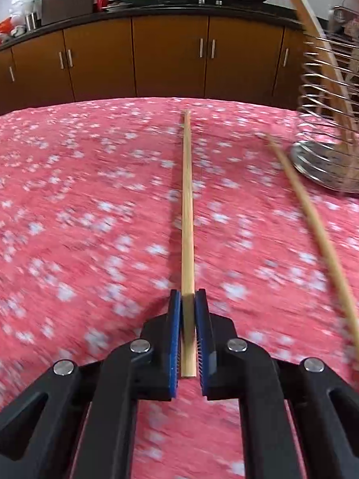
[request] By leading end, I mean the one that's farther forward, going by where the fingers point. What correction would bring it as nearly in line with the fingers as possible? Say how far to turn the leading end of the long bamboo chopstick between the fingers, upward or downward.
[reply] turn it 37 degrees down
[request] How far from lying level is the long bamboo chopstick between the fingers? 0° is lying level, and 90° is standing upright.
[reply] 1 degree
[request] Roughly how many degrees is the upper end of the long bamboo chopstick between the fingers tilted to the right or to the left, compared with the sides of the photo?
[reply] 0 degrees
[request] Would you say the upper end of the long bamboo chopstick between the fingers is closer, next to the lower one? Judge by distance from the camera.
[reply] no
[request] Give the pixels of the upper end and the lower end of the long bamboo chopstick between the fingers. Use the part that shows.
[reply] (186, 110) and (188, 376)
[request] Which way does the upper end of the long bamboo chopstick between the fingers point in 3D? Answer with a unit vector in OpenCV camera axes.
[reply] (0.01, -0.80, 0.59)
